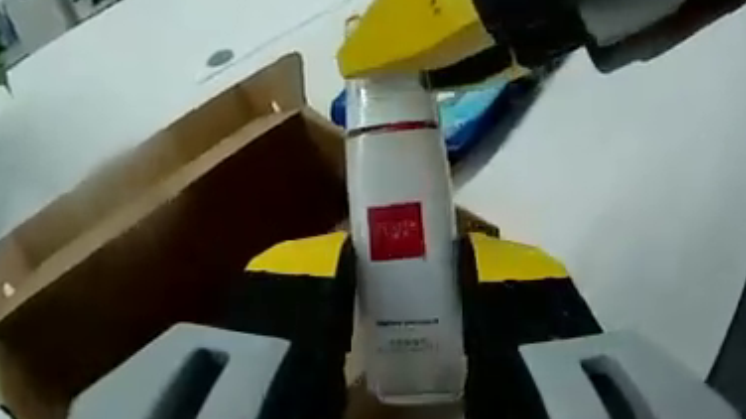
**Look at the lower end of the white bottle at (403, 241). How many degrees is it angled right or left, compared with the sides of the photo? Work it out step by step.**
Ends: lower (419, 404); upper (389, 75)
Result: 5° right

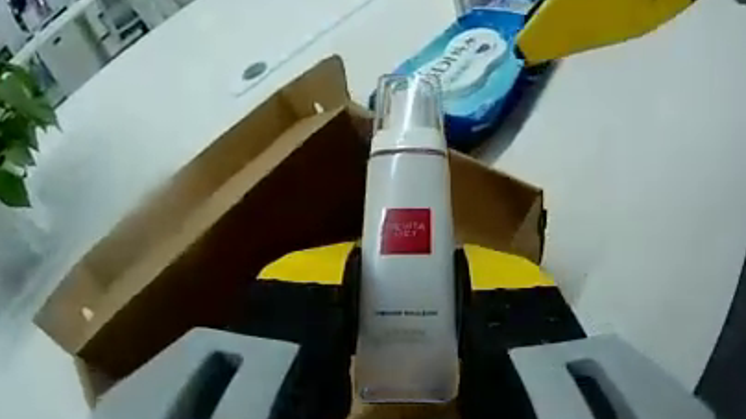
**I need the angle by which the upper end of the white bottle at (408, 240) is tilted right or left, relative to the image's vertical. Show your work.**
Ends: upper (408, 74); lower (407, 402)
Result: 0°

